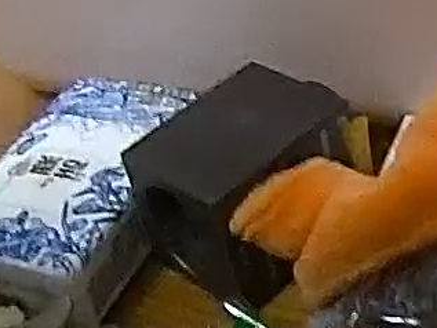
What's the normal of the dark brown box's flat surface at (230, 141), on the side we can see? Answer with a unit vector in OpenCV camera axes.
x=-0.24, y=-0.76, z=-0.60
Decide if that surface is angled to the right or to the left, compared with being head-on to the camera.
left
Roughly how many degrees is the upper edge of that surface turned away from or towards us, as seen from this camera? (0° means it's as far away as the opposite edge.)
53 deg away
